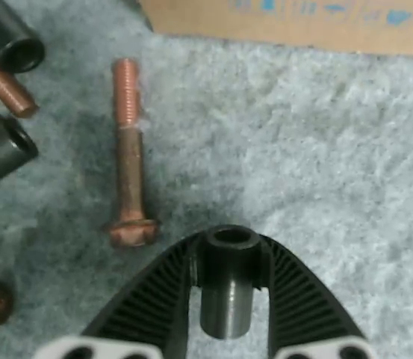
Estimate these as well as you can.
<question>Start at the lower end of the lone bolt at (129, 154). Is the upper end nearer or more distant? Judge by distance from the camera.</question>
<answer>more distant</answer>
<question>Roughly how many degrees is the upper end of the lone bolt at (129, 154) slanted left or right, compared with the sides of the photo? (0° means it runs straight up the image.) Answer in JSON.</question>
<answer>{"direction": "left", "degrees": 2}</answer>
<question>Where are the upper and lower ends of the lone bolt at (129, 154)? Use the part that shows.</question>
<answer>(125, 58) and (133, 246)</answer>
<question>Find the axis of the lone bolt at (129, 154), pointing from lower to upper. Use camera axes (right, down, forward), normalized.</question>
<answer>x=-0.07, y=-0.98, z=0.16</answer>
